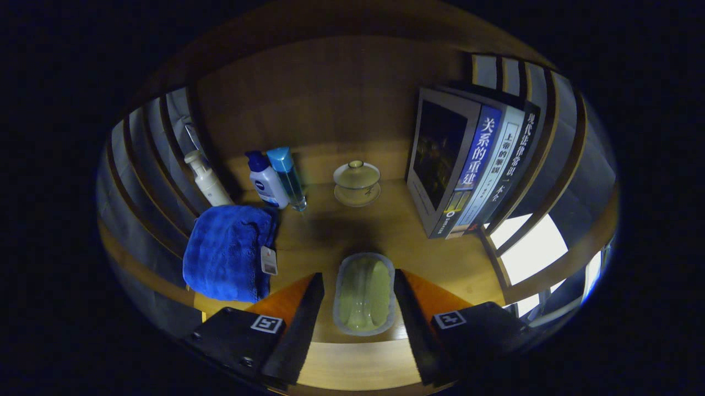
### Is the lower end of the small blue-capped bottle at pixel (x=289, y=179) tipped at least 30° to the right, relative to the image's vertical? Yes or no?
no

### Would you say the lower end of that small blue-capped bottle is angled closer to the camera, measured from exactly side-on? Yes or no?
no

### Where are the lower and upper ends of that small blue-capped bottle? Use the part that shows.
(x=302, y=210) and (x=277, y=147)

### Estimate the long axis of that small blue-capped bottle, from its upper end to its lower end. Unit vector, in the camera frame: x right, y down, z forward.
(0.03, 0.67, 0.74)

